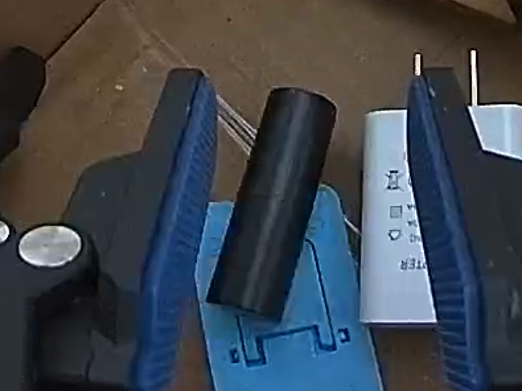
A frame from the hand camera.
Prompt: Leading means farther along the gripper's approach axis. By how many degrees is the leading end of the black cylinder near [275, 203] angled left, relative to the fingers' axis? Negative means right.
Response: -17

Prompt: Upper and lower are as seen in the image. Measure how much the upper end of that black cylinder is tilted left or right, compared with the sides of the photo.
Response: Right by 16 degrees.

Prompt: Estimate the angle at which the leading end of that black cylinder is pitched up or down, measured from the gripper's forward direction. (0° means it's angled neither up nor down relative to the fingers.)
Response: Up by 34 degrees.

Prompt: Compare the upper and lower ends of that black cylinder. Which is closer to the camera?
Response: Lower.

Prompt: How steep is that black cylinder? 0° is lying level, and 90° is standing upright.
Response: 15 degrees.

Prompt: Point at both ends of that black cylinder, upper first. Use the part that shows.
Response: [308, 90] and [241, 316]

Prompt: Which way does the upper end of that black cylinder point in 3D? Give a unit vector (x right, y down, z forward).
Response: (0.27, -0.91, 0.31)

